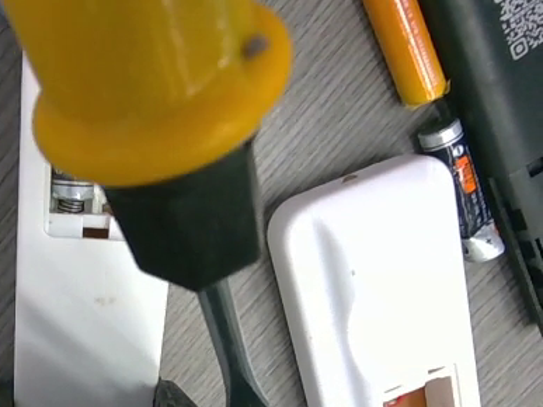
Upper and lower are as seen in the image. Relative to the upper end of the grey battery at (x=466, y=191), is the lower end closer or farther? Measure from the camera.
farther

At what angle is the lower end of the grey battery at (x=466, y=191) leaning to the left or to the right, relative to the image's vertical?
18 degrees to the right

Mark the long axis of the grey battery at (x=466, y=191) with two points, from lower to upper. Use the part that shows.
(x=489, y=260) and (x=444, y=122)

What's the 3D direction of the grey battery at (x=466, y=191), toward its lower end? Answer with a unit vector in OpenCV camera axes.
[0.42, 0.84, 0.35]

